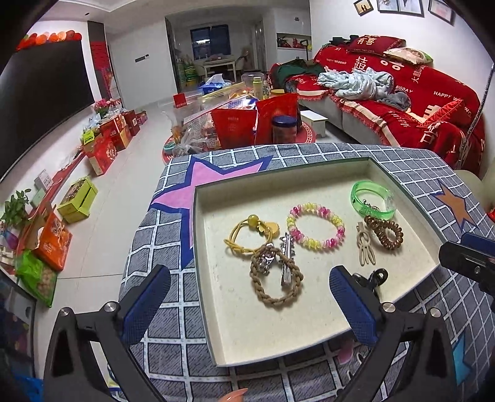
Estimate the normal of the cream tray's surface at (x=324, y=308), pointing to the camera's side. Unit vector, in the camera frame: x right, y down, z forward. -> (-0.09, -0.72, -0.69)
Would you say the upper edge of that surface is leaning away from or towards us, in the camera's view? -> Away from us.
